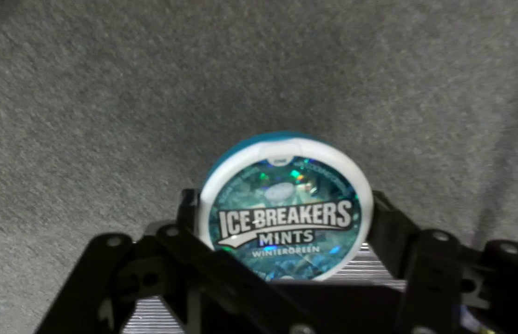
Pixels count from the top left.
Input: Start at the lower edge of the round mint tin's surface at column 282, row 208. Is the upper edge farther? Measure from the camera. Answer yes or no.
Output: No.
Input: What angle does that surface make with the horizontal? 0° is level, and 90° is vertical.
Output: 4°.
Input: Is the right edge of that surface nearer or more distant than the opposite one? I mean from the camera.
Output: More distant.
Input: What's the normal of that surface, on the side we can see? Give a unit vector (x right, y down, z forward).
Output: (0.07, 0.40, -0.91)
